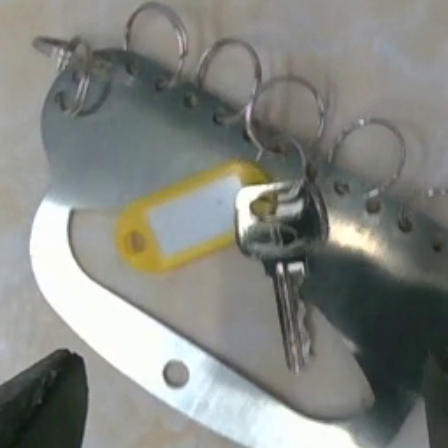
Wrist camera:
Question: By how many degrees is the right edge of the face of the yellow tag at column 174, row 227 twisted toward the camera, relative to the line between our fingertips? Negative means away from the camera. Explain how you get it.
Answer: Normal (right, down, forward): [-0.23, -0.01, -0.97]
Line between the fingertips: [1.00, 0.00, -0.06]
Result: 10

